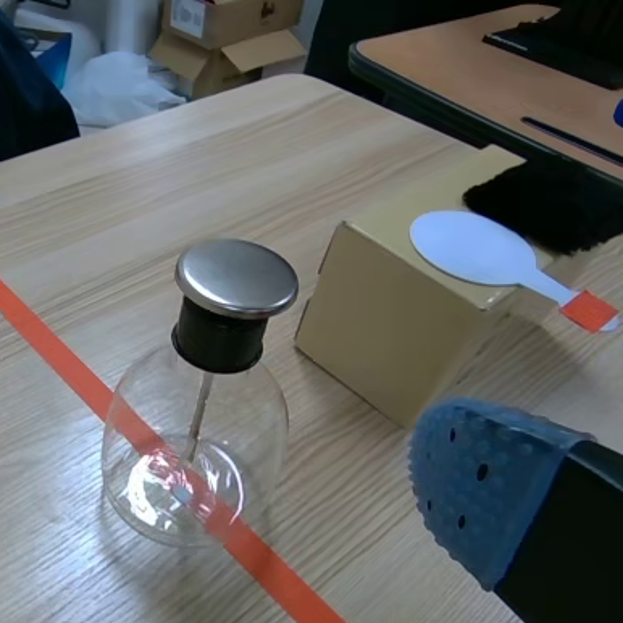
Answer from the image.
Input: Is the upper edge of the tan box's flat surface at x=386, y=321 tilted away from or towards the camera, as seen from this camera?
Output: towards
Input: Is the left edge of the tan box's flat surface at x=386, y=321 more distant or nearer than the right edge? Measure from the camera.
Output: more distant
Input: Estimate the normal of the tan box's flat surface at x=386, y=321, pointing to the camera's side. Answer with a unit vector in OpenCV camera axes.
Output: (-0.59, 0.36, -0.72)
